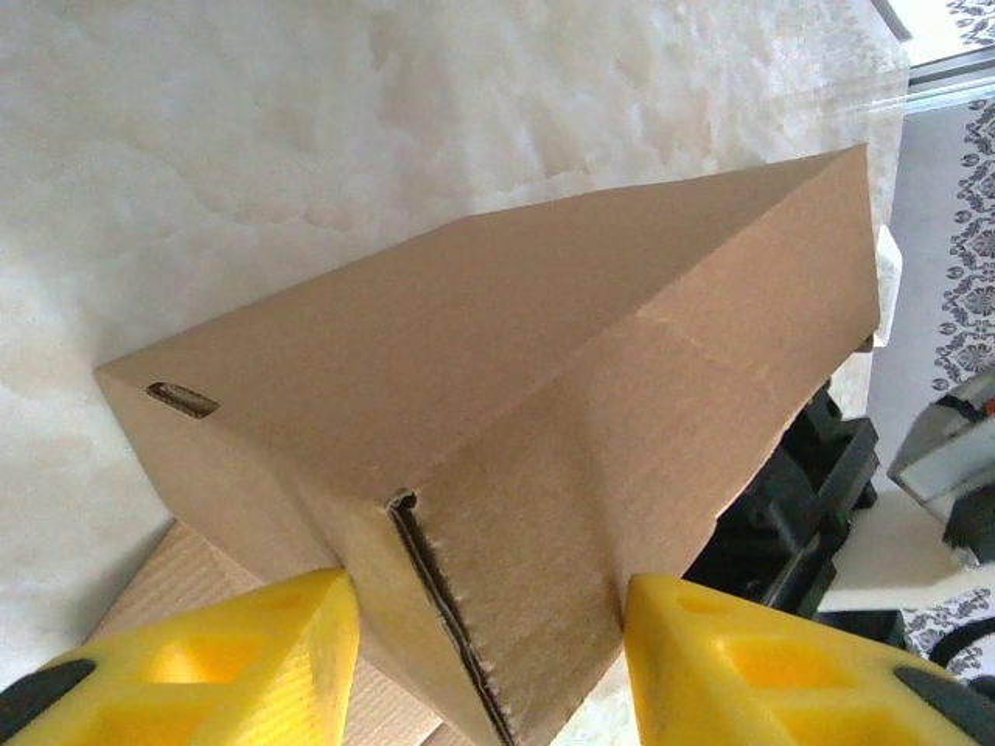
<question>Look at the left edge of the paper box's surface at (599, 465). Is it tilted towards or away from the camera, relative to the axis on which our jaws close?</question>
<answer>Towards.</answer>
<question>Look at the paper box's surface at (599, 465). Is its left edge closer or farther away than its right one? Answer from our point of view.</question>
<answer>Closer.</answer>
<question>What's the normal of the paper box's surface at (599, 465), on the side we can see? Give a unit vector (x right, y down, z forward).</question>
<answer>[0.65, 0.02, -0.76]</answer>
